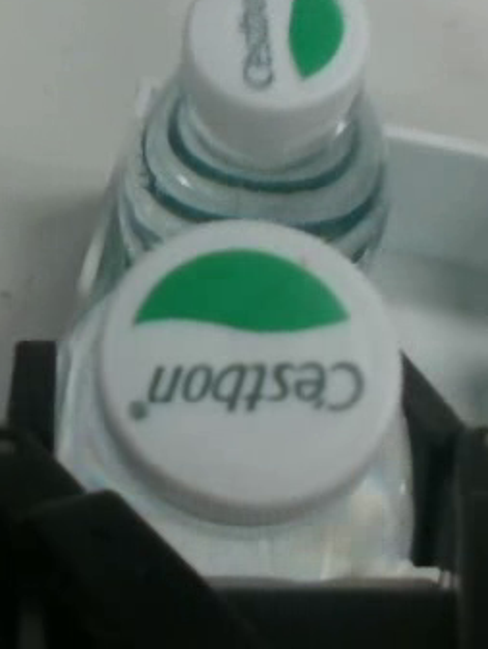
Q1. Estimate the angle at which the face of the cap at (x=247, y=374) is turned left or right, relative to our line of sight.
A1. right by 2°

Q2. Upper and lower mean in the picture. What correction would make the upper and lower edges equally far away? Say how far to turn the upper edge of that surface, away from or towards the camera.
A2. turn it towards the camera by 28°

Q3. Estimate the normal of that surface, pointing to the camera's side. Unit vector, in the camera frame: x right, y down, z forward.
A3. (0.02, -0.50, -0.86)

